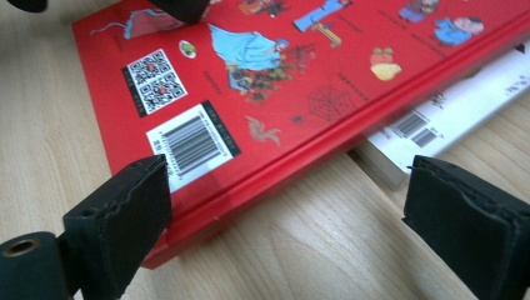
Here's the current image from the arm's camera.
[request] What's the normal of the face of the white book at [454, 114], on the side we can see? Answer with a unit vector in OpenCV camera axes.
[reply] (-0.10, -0.47, -0.88)
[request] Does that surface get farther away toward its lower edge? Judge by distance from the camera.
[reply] No.
